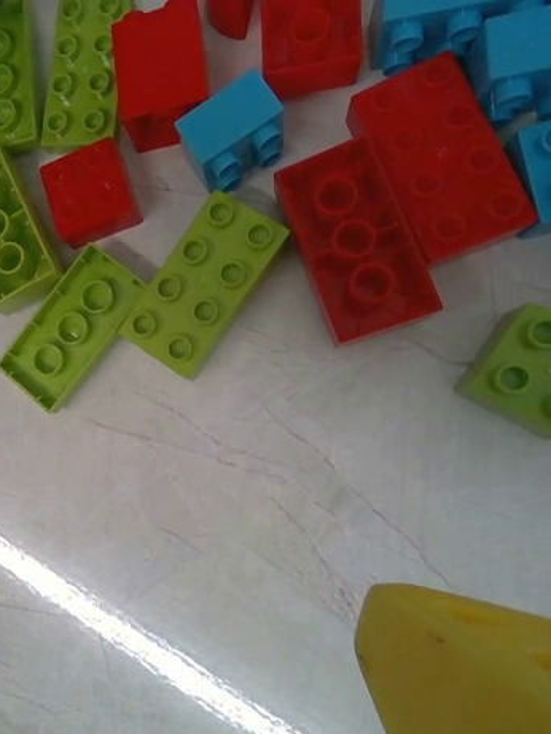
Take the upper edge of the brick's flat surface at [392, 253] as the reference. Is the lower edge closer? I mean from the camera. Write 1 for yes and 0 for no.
1
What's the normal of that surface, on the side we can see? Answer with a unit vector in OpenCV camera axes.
(0.00, -0.09, -1.00)
